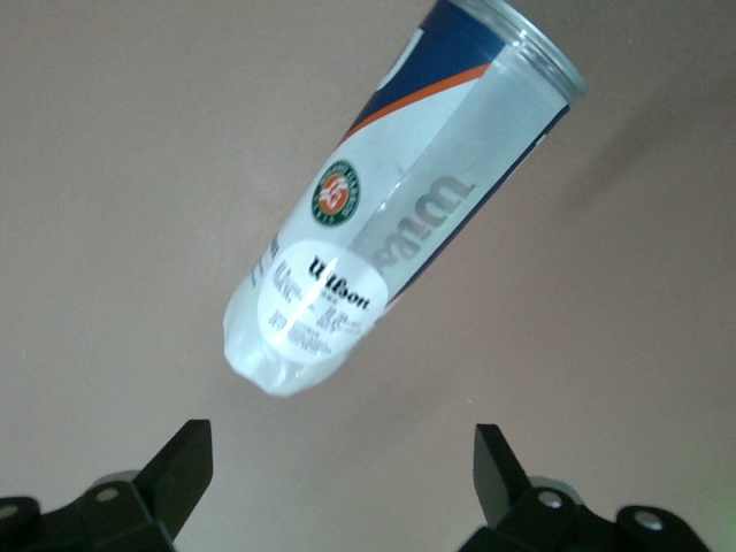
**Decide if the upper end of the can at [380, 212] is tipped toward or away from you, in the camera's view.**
Toward me

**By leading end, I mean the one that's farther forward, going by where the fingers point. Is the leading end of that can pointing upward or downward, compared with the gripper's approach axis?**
Downward

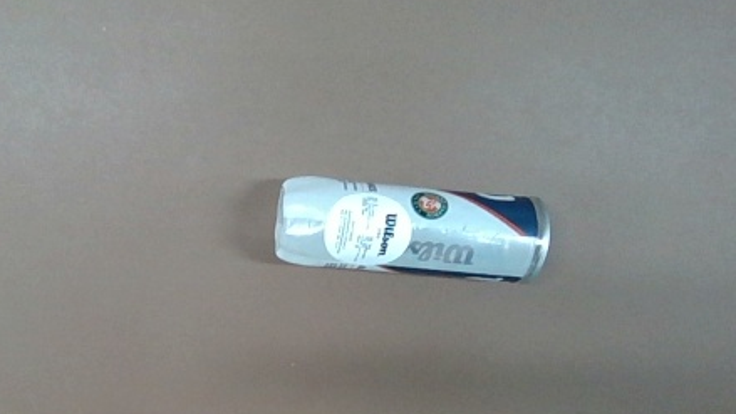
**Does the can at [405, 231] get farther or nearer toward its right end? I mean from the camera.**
Farther

